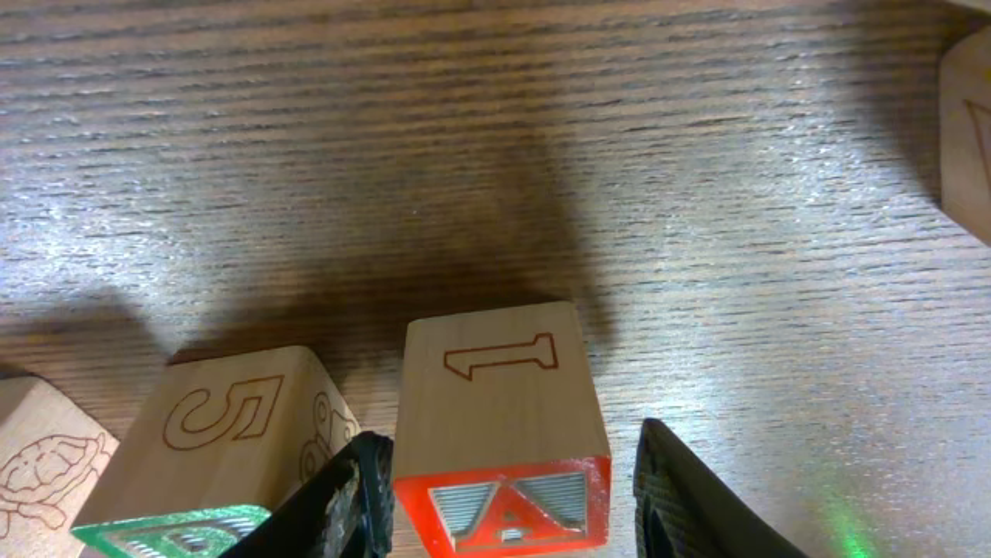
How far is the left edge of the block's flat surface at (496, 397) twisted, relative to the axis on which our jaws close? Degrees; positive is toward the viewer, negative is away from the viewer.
-8

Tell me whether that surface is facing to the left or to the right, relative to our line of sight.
left

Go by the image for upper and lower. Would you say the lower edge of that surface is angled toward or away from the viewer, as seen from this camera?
toward

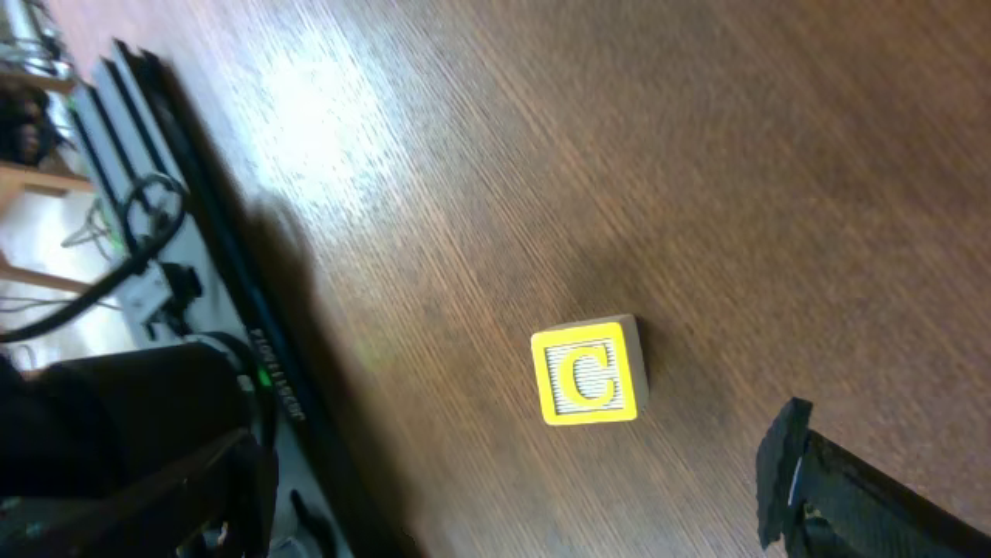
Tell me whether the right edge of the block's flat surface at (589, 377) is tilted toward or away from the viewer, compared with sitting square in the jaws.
toward

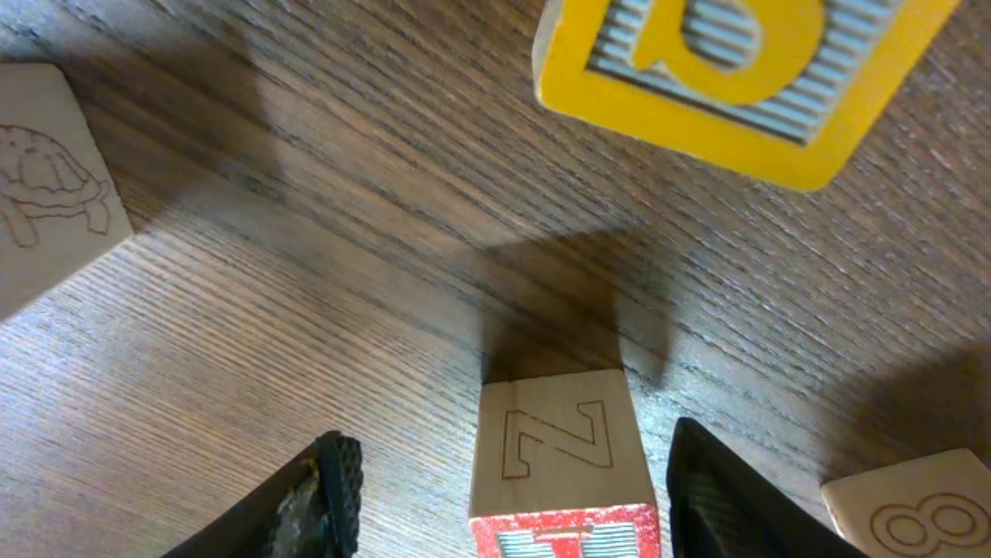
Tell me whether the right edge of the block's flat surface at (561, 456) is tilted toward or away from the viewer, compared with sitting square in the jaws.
toward

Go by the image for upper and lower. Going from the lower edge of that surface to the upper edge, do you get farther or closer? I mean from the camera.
farther

